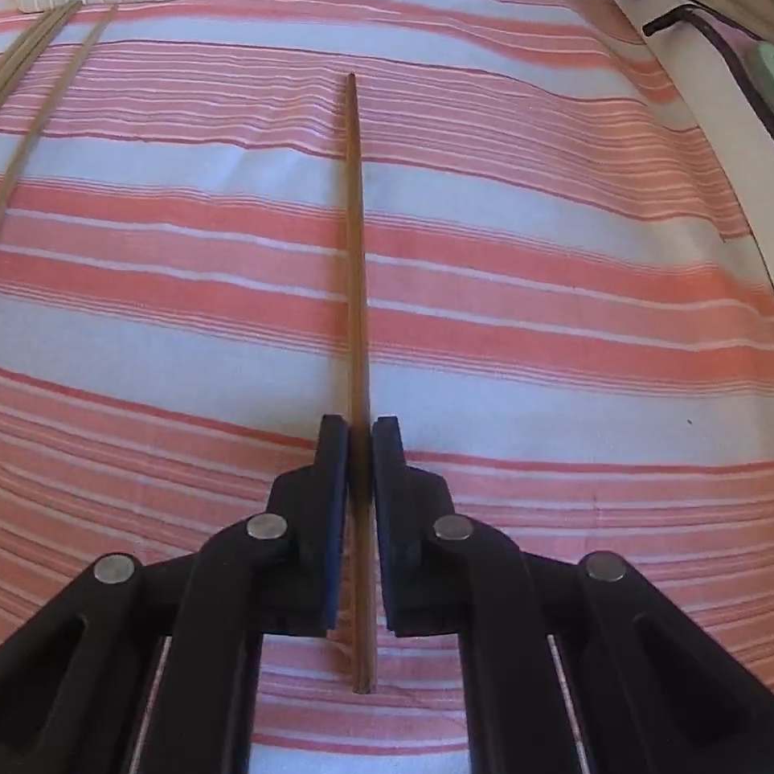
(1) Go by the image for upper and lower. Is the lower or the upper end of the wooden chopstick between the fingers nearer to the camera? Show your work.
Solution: Ends: upper [351, 73]; lower [365, 693]
Axis, lower to upper (right, down, forward): (-0.05, -0.93, 0.38)
Result: The lower end
